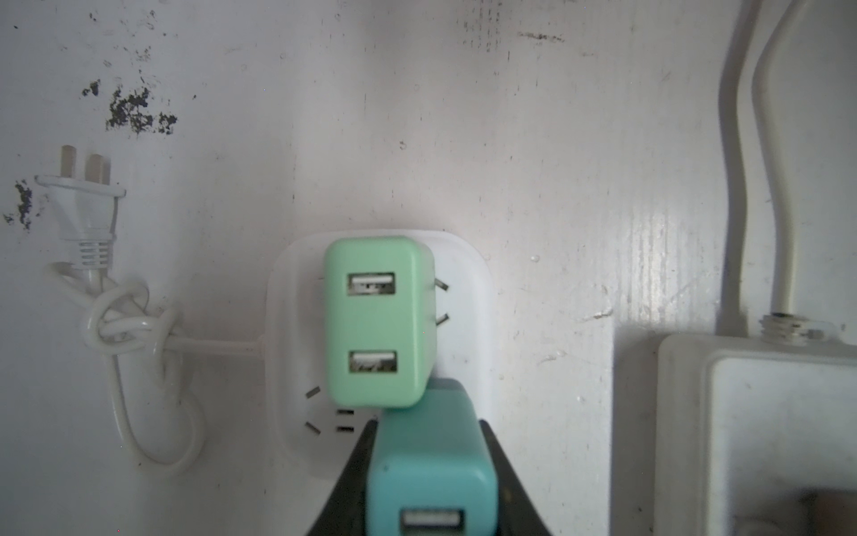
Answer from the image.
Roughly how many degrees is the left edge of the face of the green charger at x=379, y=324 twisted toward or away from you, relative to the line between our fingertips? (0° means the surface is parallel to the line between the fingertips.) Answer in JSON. {"direction": "away", "degrees": 6}
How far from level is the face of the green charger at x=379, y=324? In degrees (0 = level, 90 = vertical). 3 degrees
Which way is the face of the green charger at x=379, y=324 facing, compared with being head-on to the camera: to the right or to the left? left
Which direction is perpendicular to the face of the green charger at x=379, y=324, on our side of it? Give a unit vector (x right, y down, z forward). x=-0.09, y=0.02, z=-1.00
